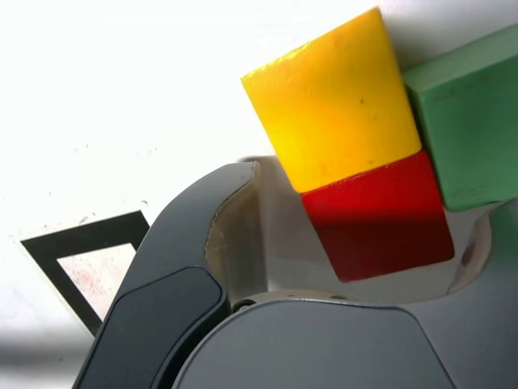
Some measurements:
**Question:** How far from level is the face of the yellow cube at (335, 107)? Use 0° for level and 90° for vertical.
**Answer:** 1 deg.

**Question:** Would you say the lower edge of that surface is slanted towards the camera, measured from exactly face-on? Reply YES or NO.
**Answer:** NO

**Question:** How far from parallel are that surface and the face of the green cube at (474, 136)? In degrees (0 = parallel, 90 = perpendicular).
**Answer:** 1 deg.

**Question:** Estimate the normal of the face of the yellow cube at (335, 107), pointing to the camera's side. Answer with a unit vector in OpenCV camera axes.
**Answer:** x=-0.17, y=0.45, z=-0.87

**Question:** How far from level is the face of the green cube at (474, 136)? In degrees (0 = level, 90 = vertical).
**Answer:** 1 deg.

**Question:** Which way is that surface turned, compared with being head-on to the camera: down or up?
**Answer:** Down.

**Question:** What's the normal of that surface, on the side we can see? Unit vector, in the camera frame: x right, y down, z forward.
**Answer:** x=-0.19, y=0.44, z=-0.88

